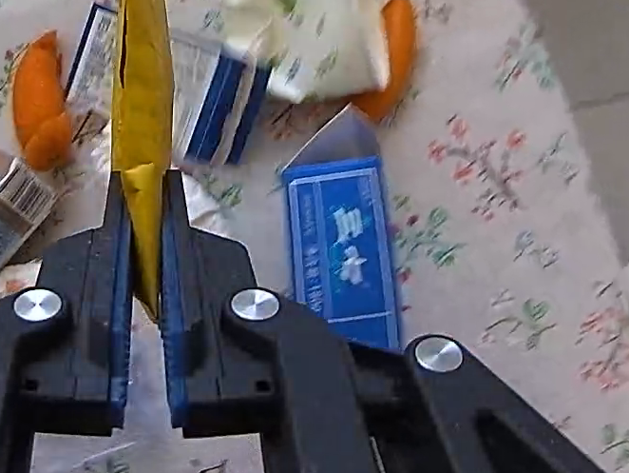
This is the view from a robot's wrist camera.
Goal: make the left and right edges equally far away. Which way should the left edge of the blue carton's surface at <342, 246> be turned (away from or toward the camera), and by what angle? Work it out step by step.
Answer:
Normal (right, down, forward): [0.00, -0.30, -0.95]
Result: Turn it 3° away from the camera
